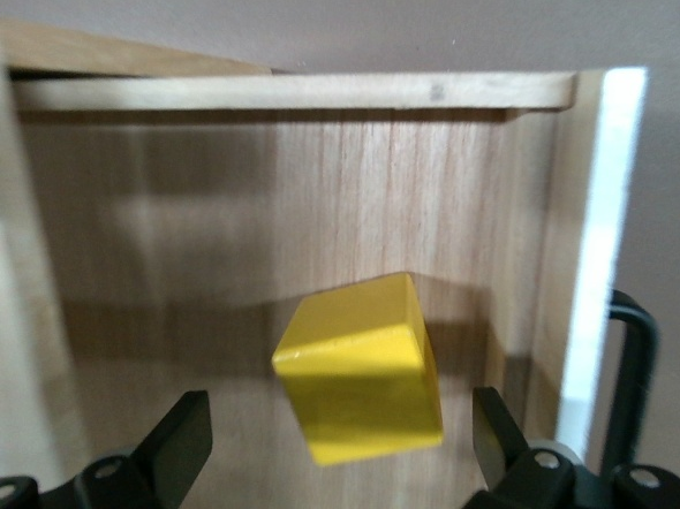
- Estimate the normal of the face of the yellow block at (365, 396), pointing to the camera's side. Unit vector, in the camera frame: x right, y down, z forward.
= x=-0.20, y=0.33, z=-0.92
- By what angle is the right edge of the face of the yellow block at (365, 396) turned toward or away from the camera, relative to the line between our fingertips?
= toward the camera by 8 deg
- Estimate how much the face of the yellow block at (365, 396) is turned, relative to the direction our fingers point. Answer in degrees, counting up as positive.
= -10
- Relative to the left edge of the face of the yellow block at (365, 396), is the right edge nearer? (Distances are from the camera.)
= yep
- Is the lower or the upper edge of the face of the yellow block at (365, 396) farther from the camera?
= the lower edge
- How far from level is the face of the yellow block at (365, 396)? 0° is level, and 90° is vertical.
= 1 deg
